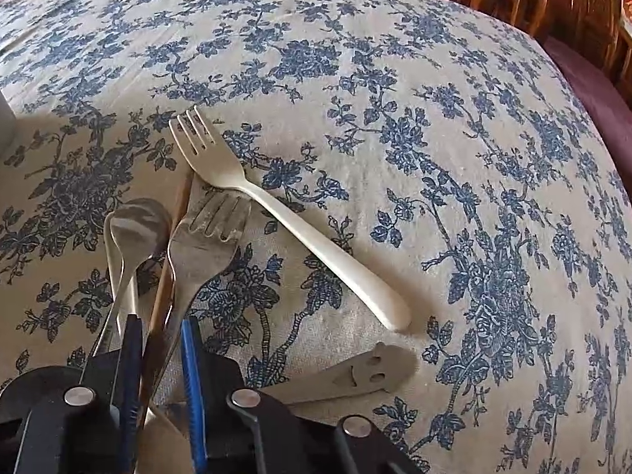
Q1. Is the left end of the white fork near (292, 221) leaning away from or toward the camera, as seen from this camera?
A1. away

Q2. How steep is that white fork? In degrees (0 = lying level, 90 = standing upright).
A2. 2°

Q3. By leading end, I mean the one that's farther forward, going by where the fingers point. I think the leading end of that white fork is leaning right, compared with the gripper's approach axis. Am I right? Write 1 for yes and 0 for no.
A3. 0

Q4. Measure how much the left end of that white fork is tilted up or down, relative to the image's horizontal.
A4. 40° up

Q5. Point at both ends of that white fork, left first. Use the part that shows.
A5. (166, 126) and (408, 326)

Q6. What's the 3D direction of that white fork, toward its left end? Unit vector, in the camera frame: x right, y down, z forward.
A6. x=-0.74, y=-0.60, z=0.30

